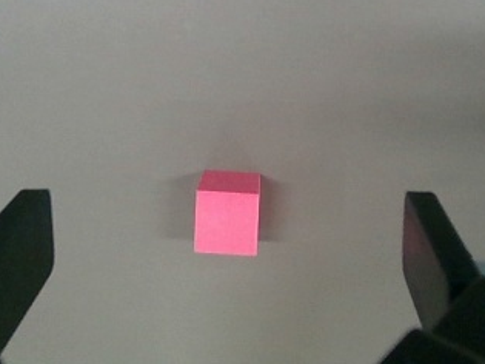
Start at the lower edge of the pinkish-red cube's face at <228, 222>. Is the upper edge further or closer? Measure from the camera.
closer
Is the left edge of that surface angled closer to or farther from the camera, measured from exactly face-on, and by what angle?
3 deg farther
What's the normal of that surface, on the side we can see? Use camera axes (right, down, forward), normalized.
(-0.03, 0.34, -0.94)
